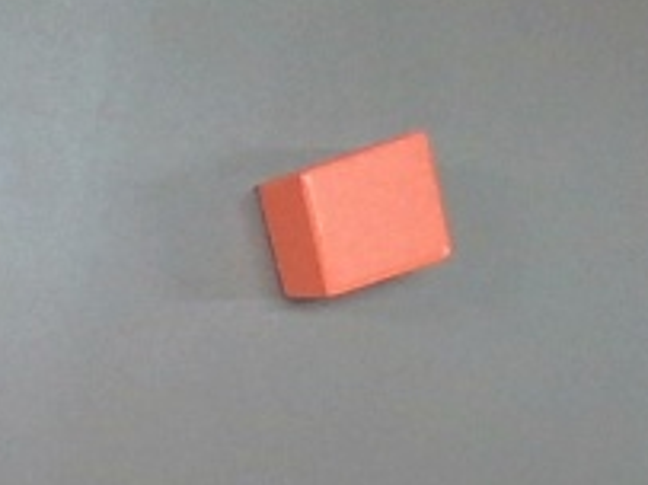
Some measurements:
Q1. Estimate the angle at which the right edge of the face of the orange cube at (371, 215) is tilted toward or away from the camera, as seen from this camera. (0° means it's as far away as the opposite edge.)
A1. Away by 22 degrees.

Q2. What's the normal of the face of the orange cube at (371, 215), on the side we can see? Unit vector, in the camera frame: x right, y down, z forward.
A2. [0.34, 0.03, -0.94]

